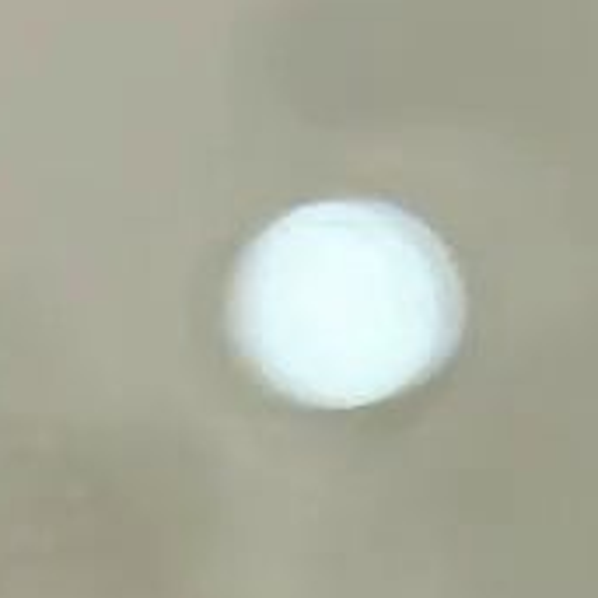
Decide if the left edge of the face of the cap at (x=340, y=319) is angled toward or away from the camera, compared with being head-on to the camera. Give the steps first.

Normal (right, down, forward): [0.28, -0.33, -0.90]
Result: toward the camera

